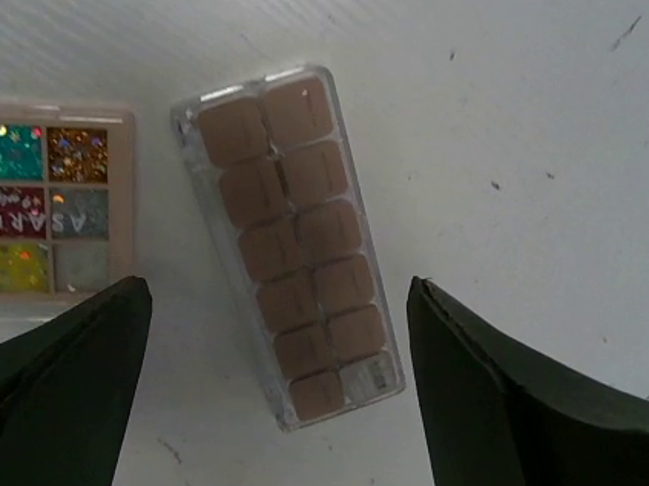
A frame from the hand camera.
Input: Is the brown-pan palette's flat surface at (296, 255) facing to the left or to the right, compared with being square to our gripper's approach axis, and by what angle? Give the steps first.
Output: Normal (right, down, forward): (0.19, 0.39, -0.90)
Fingers: (-0.02, -0.80, 0.61)
Result: Right by 11°.
